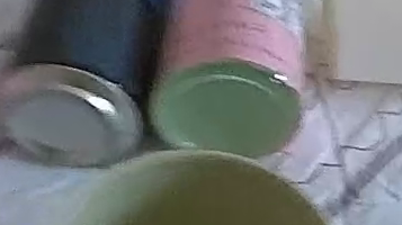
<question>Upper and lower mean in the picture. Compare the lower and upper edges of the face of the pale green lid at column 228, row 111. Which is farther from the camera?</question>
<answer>Lower</answer>
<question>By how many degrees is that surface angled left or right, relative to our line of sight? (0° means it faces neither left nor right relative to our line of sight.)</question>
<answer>Left by 2 degrees</answer>
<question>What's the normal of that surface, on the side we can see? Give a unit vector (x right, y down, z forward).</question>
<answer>[-0.05, 0.69, -0.72]</answer>
